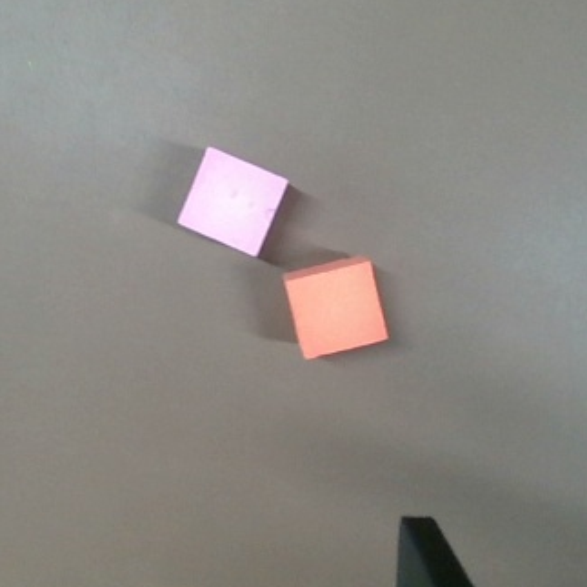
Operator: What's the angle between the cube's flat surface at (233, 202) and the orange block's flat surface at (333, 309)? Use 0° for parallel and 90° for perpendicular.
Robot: 1 degree.
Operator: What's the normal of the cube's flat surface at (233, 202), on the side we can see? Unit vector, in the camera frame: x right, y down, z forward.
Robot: (0.04, 0.12, -0.99)
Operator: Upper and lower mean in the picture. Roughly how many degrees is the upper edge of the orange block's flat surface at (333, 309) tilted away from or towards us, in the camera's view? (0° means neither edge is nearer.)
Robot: Towards by 8 degrees.
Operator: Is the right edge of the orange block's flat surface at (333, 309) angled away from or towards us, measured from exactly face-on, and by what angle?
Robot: Away by 5 degrees.
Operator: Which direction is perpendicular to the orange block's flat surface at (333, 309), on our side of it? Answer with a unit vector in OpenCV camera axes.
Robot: (0.04, 0.11, -0.99)
